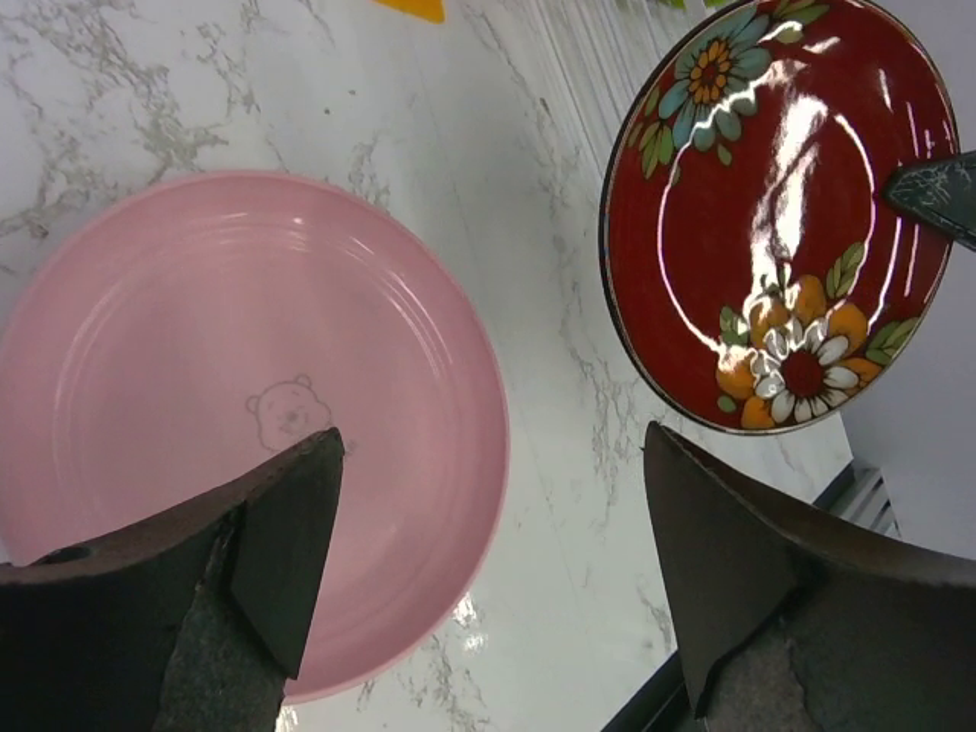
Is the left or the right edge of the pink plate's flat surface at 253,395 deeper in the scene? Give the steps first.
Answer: Normal (right, down, forward): (0.65, -0.21, -0.73)
Result: Right
